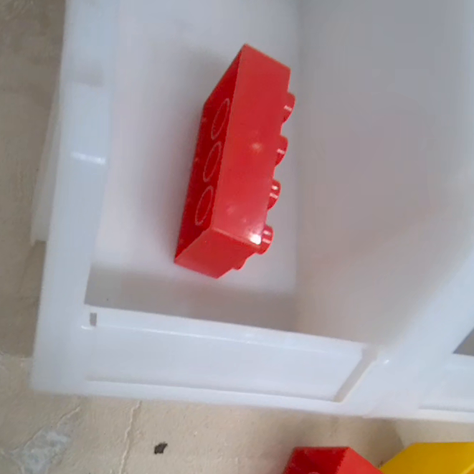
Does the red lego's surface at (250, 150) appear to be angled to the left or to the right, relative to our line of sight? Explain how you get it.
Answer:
Normal (right, down, forward): [0.43, -0.36, -0.83]
Result: right
